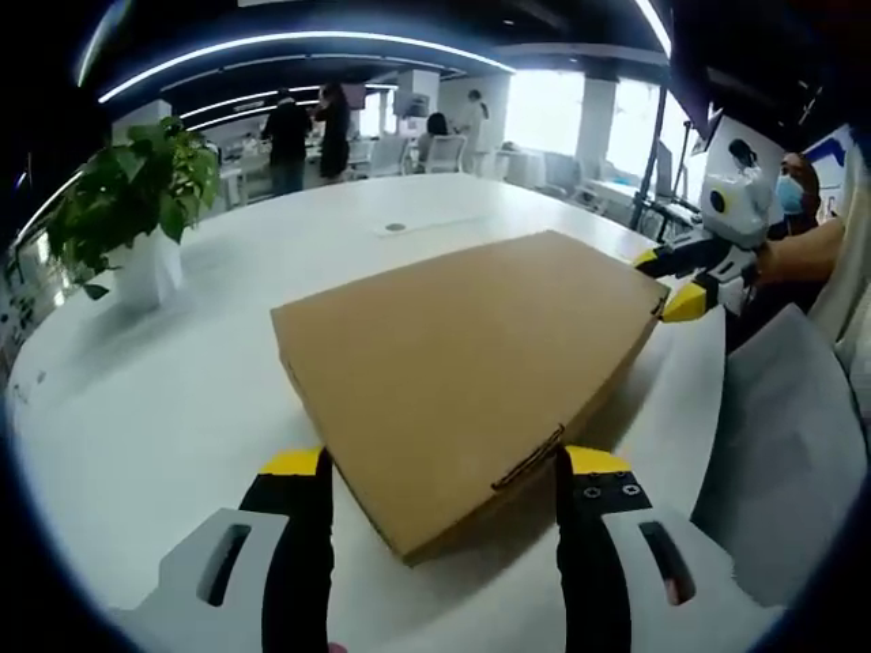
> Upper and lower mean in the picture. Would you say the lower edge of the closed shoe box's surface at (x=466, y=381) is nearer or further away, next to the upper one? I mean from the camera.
nearer
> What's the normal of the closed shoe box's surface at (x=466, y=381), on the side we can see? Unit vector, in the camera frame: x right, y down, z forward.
[0.03, -0.79, -0.61]
